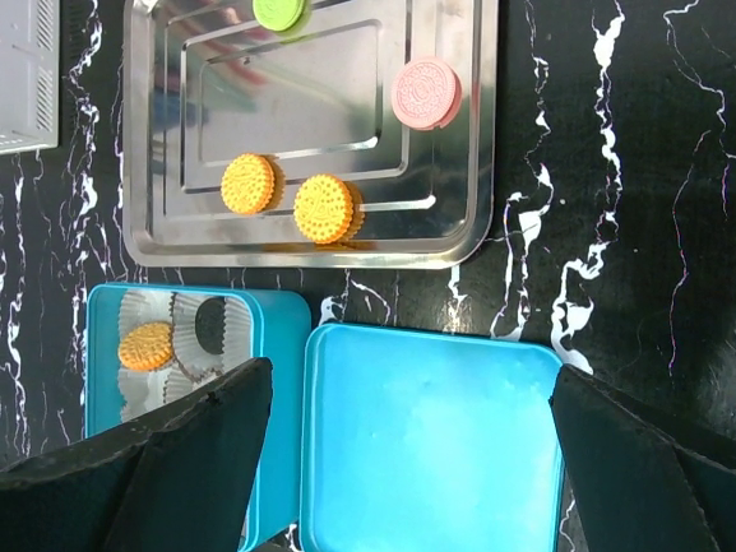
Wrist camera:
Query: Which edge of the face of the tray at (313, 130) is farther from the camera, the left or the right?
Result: The left edge
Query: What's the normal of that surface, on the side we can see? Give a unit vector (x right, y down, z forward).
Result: x=-0.51, y=-0.03, z=-0.86
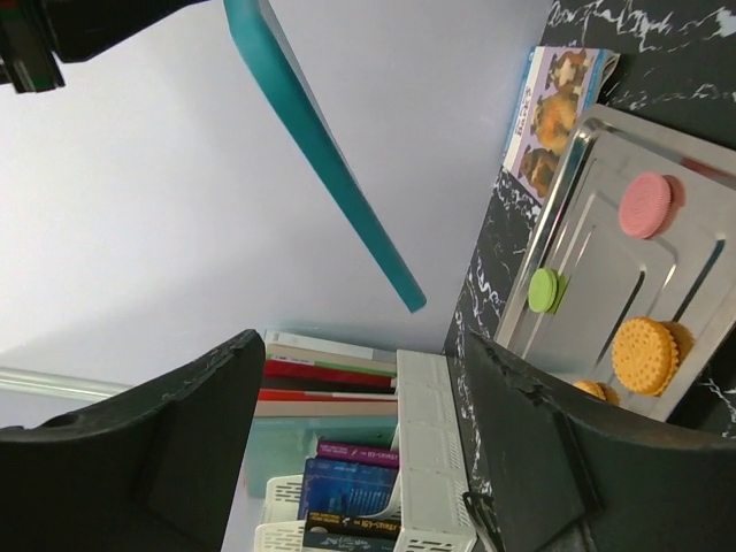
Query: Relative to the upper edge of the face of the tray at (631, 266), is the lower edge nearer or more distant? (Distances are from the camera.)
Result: Nearer
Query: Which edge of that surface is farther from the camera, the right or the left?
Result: The left edge
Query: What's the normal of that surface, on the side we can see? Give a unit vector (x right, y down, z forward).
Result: x=-0.99, y=-0.15, z=-0.06
